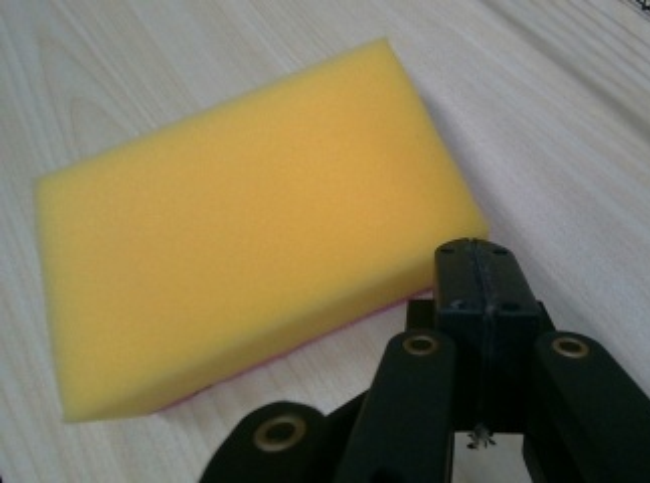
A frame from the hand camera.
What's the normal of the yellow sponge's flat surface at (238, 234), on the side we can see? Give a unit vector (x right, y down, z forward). [-0.29, -0.32, -0.90]
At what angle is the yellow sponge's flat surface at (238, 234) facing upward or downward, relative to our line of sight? upward by 22°
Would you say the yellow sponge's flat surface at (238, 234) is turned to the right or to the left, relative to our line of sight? to the left
